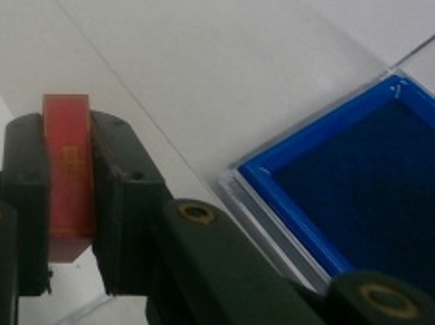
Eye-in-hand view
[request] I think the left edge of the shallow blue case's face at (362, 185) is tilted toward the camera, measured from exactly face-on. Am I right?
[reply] Yes.
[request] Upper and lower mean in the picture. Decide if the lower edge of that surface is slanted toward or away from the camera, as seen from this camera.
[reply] Toward the camera.
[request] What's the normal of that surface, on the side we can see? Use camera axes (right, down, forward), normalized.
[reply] (0.34, -0.41, -0.85)
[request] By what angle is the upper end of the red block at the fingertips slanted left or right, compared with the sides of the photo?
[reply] Left by 3 deg.
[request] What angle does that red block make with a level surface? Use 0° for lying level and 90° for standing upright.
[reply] 1 deg.
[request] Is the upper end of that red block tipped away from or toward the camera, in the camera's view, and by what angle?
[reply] Away from the camera by 22 deg.
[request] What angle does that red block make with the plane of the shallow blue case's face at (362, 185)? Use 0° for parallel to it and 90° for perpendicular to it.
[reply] 1 deg.
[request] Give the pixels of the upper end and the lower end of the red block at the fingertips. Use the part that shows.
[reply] (67, 94) and (75, 262)
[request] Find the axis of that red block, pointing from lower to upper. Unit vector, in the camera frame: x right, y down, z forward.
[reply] (-0.18, -0.92, 0.36)
